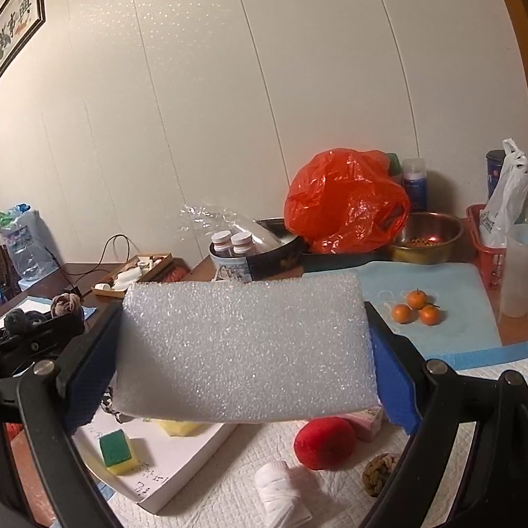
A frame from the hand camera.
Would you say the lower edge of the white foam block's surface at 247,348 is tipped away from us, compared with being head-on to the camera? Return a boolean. False
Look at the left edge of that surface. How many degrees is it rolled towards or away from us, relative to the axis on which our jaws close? 5 deg away from us
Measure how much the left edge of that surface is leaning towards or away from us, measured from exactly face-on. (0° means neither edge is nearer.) 4 deg away from us
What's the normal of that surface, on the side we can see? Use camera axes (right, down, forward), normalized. x=-0.02, y=-0.43, z=-0.90
